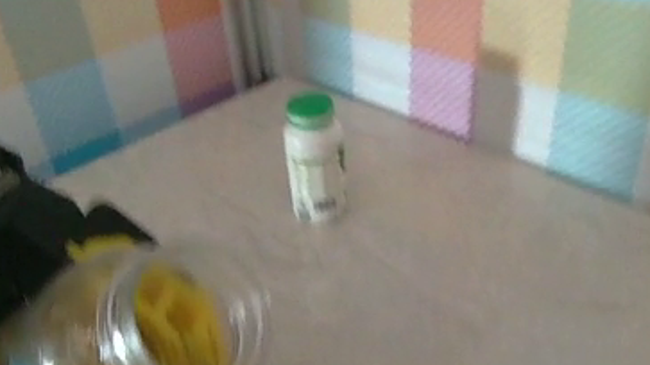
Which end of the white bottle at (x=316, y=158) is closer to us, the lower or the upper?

The upper end.

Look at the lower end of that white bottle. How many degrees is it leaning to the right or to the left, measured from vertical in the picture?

6° to the right.

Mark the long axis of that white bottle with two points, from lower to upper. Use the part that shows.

(x=323, y=221) and (x=309, y=93)

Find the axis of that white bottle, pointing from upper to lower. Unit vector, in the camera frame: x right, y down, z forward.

[0.09, 0.88, 0.47]

